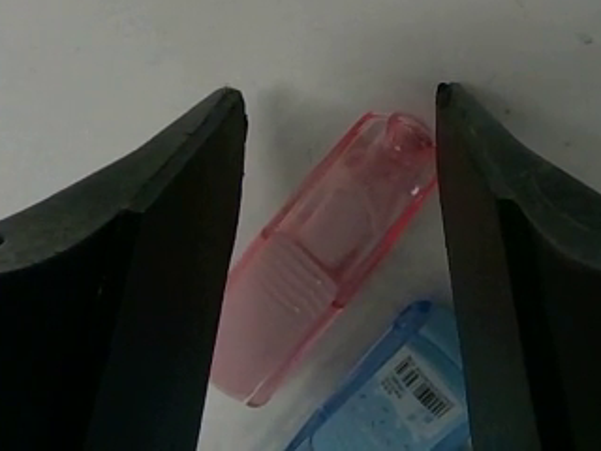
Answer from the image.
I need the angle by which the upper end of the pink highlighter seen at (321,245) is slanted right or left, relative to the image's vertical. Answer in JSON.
{"direction": "right", "degrees": 37}
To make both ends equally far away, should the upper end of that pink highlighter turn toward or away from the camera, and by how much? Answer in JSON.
{"turn": "away", "degrees": 37}
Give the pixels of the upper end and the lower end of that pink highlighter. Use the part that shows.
(417,120) and (215,385)
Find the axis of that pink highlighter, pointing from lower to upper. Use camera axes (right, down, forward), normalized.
(0.49, -0.65, -0.57)
